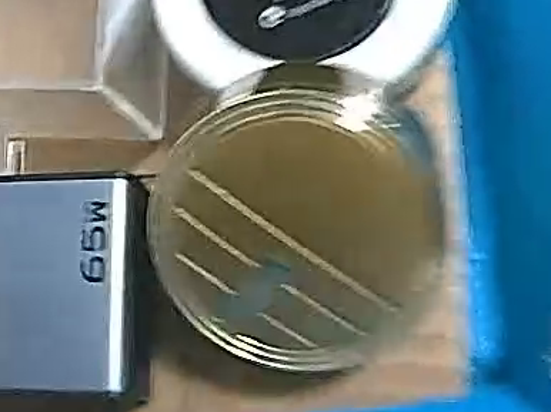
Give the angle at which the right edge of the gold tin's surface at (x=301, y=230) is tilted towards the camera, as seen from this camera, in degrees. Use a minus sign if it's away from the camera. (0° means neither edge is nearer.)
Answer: 5
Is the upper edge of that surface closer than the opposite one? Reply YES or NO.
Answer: YES
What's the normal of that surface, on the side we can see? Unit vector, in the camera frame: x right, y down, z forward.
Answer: x=-0.10, y=0.29, z=-0.95
